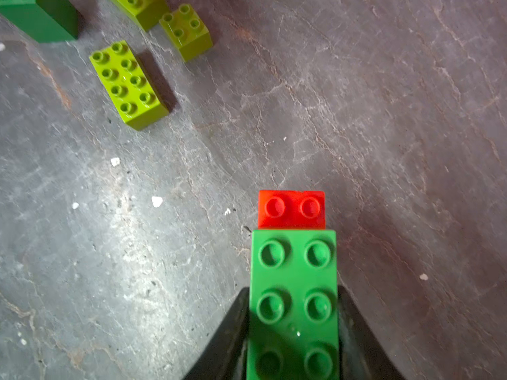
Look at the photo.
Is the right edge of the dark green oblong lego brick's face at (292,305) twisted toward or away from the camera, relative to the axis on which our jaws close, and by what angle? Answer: away from the camera by 2 degrees
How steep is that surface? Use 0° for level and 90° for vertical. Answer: 4 degrees
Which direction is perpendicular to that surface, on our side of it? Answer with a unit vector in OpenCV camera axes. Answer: [-0.13, -0.14, -0.98]
